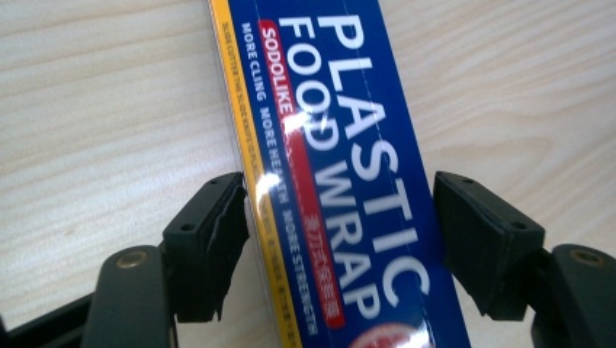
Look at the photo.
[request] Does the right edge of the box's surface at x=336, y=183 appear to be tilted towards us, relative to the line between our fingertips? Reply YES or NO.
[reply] NO
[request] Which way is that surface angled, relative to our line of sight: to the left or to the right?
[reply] Right
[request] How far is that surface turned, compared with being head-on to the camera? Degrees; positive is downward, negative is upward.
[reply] -8
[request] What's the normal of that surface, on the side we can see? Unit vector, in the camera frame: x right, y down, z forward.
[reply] [0.17, -0.16, -0.97]
